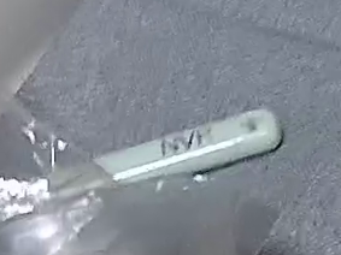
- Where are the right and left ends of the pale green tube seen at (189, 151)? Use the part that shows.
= (281, 127) and (97, 176)
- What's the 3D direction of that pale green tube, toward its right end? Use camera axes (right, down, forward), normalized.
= (0.96, -0.24, -0.13)
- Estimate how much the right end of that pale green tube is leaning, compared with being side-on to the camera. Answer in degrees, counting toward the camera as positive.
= 7
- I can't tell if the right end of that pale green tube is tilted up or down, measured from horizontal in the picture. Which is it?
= Up
